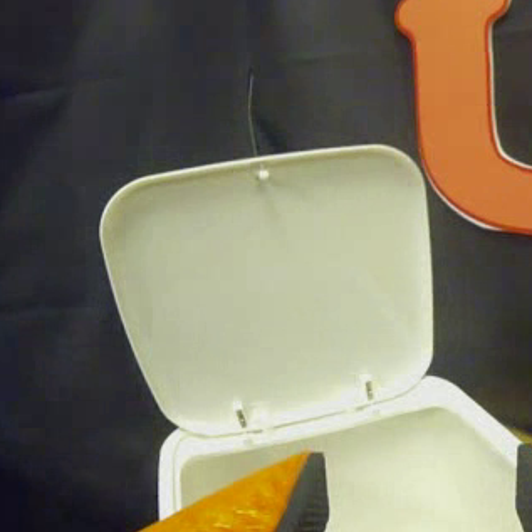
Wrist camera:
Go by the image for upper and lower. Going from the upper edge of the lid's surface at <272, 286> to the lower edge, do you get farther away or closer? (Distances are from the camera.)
farther away
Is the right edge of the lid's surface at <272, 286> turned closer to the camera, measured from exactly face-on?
no
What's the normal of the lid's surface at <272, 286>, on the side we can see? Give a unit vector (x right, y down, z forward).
[0.14, 0.37, -0.92]
